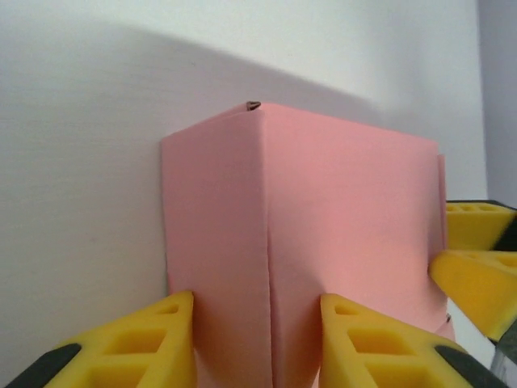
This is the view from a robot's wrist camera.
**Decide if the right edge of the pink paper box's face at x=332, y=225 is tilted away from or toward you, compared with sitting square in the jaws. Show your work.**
Normal (right, down, forward): [0.72, -0.02, -0.69]
Line between the fingertips: [1.00, 0.00, -0.01]
Result: Away

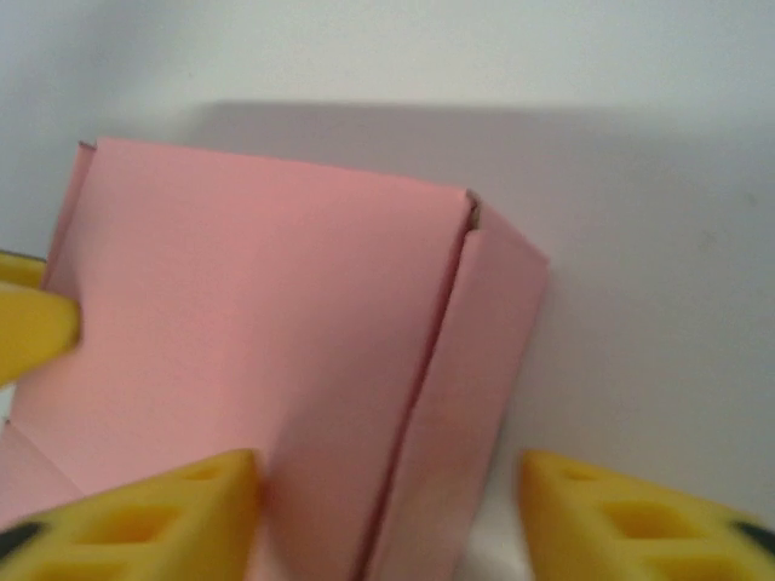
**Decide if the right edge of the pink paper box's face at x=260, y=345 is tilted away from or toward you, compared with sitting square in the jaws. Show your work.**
Normal (right, down, forward): [-0.53, -0.15, -0.84]
Line between the fingertips: [1.00, -0.01, -0.01]
Result: Toward

